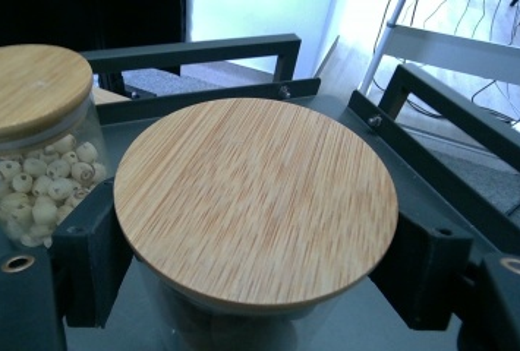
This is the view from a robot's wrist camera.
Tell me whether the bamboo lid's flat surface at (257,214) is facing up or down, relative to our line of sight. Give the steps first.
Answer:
Normal (right, down, forward): (0.10, -0.69, -0.71)
Result: up
